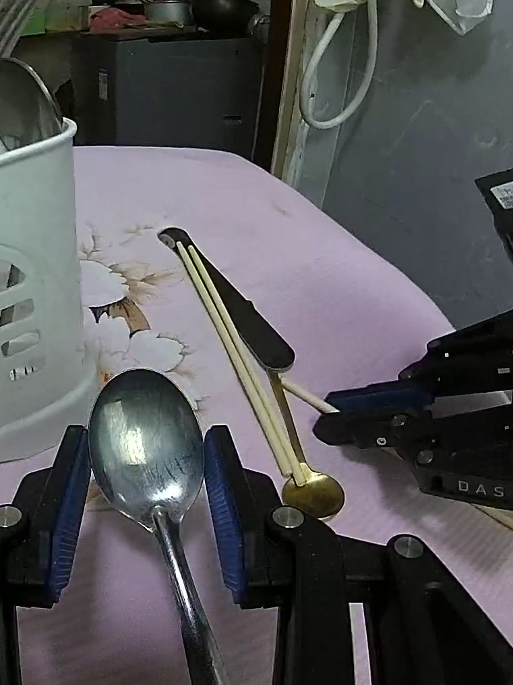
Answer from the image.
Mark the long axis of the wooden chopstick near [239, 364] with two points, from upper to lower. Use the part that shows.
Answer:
[178, 242] and [296, 488]
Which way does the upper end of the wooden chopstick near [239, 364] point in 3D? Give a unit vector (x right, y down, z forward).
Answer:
x=-0.38, y=-0.68, z=0.62
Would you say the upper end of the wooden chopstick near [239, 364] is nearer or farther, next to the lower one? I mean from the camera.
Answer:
farther
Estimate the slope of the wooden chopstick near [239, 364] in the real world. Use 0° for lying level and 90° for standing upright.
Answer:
0°
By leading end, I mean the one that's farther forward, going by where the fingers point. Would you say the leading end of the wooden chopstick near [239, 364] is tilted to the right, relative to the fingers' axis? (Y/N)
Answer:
N
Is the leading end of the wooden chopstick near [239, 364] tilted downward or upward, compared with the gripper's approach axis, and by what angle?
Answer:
up by 28°
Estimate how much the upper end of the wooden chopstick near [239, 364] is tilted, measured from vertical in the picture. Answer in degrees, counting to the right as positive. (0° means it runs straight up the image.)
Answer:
-26
